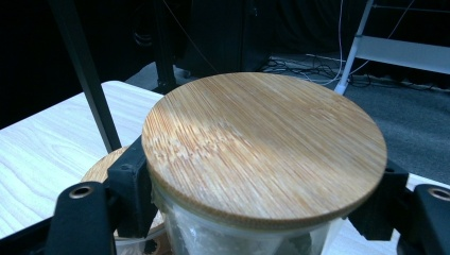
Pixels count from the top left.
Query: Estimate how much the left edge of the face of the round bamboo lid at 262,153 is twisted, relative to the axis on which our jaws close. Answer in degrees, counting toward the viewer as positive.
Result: 0
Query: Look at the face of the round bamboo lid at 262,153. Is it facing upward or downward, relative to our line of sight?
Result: up
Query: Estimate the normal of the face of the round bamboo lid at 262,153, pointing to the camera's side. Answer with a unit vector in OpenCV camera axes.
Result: (0.01, -0.79, -0.61)
